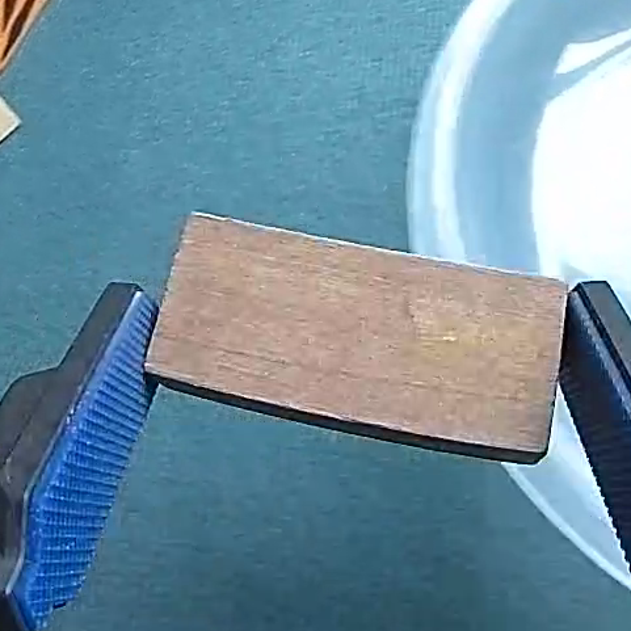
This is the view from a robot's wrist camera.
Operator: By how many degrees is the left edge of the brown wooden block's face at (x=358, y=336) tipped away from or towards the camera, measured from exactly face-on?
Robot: 2° away from the camera.
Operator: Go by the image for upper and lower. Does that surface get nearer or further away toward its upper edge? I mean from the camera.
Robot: Further away.
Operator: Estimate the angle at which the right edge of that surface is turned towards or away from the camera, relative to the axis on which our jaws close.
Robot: 2° towards the camera.
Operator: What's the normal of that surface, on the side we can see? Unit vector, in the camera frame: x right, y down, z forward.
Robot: (-0.08, -0.30, -0.95)
